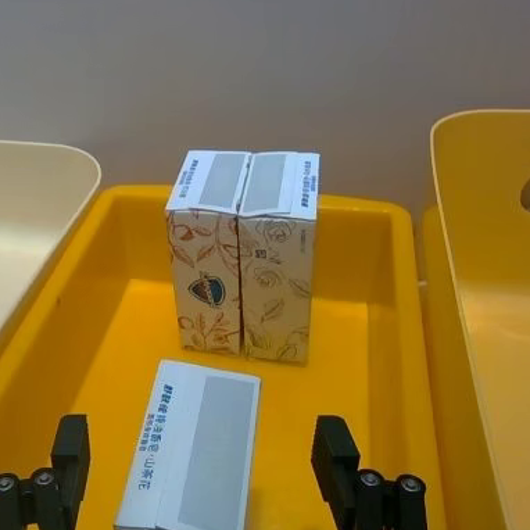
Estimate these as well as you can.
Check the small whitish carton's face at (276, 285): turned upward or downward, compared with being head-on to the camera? Down
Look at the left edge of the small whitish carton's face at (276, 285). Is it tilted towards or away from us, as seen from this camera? Away
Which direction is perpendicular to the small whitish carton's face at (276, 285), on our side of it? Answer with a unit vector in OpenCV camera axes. [-0.14, 0.63, -0.76]
